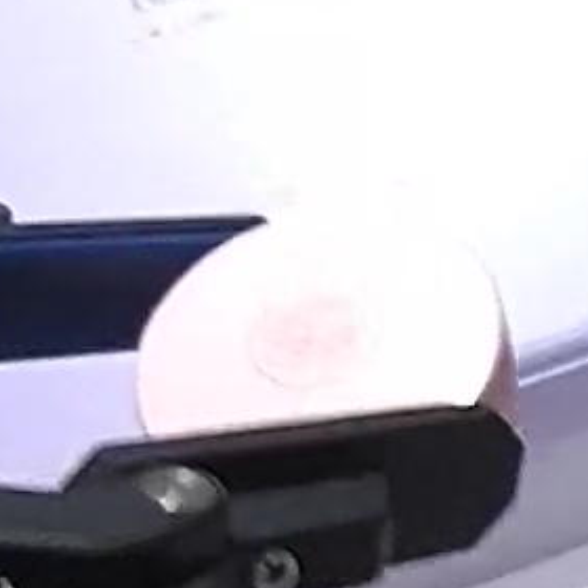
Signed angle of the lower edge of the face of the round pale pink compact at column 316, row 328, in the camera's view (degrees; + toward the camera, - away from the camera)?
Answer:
43
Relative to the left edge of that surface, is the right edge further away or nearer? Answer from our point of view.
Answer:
Nearer.
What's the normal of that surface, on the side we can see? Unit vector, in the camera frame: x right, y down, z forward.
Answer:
[-0.26, -0.67, -0.69]
